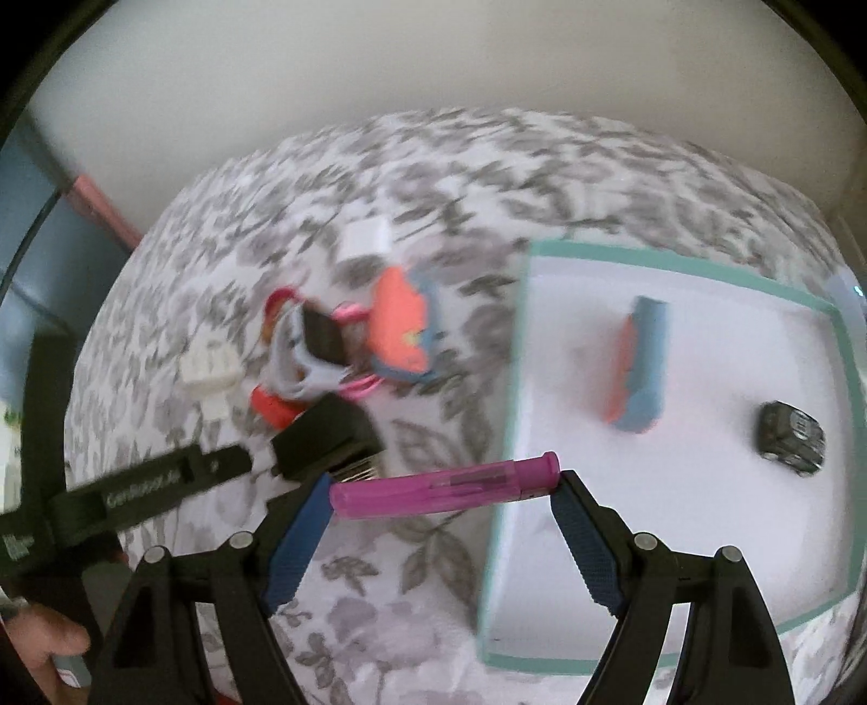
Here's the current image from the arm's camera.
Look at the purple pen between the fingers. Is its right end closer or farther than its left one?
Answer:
closer
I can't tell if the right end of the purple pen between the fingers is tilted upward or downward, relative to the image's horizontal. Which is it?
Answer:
up
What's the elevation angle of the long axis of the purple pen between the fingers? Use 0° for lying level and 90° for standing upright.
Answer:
3 degrees
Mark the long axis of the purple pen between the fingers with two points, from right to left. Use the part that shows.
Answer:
(560, 469) and (330, 503)
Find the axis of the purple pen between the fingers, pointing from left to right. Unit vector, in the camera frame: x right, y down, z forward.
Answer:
[0.98, -0.19, -0.10]
